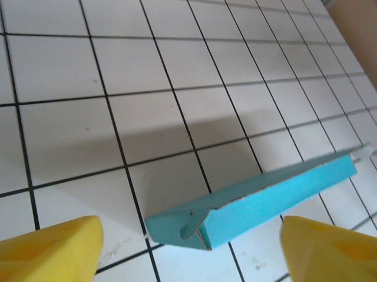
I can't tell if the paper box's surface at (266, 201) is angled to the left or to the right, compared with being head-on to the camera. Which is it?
Right
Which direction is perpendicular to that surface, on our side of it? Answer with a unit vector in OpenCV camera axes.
[0.42, -0.25, -0.87]
